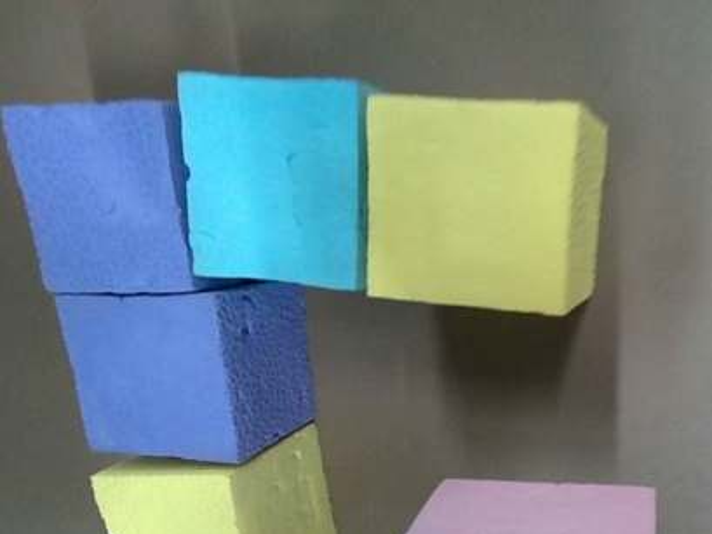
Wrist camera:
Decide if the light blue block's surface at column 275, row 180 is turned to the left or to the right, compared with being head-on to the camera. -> to the left
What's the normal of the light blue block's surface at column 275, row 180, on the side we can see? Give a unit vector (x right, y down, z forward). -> x=-0.44, y=0.07, z=-0.89
